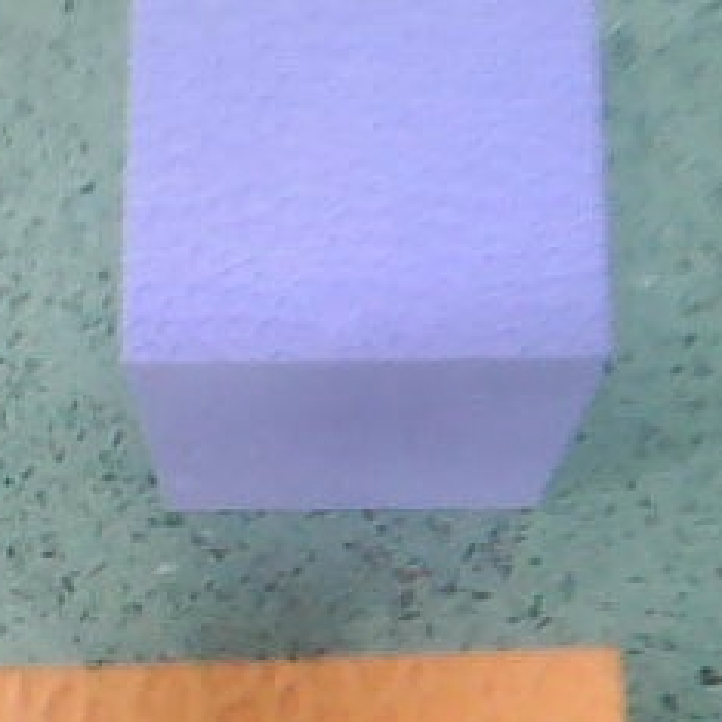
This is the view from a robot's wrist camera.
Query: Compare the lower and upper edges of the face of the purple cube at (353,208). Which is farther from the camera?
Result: upper
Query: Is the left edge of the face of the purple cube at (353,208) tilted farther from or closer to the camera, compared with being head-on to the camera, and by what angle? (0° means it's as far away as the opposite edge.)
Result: closer by 1°
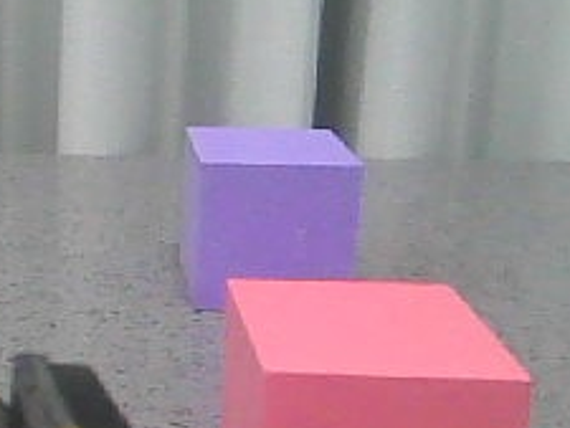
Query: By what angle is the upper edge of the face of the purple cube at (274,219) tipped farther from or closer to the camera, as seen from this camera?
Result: closer by 20°
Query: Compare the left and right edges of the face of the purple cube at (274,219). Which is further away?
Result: right
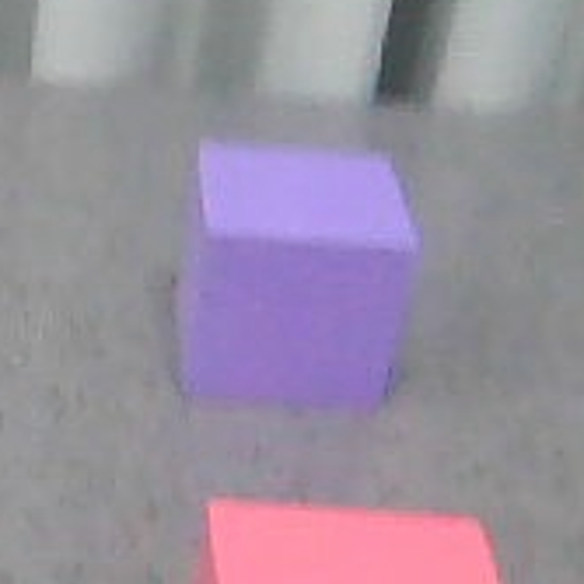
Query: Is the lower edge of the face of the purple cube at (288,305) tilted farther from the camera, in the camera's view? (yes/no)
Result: yes
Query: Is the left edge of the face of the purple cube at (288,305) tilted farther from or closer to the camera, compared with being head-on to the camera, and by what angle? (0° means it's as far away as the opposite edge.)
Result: closer by 7°
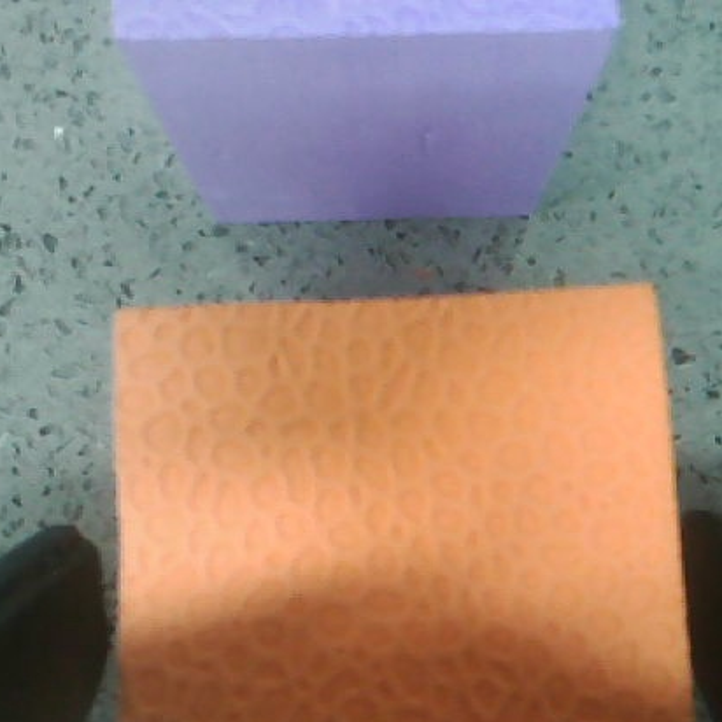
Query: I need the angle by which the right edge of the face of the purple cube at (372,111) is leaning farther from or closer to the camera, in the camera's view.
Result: farther by 2°
